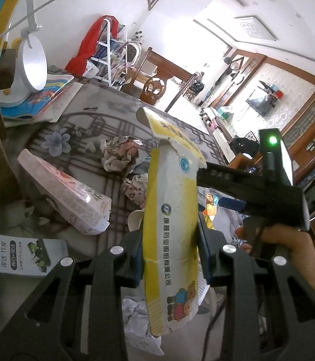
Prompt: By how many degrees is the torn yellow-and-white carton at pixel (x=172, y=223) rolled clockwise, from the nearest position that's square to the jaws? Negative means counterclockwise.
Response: 1

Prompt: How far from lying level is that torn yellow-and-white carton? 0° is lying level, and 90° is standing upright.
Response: 26°

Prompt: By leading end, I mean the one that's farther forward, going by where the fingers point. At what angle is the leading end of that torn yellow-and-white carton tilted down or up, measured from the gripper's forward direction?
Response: up by 57°

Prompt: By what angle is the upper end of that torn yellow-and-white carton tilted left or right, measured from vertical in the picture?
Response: right by 1°

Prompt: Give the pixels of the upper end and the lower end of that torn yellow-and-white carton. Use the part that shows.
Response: (x=173, y=107) and (x=171, y=336)

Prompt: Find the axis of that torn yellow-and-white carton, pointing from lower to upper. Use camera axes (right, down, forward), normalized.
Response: x=0.04, y=-0.96, z=0.26

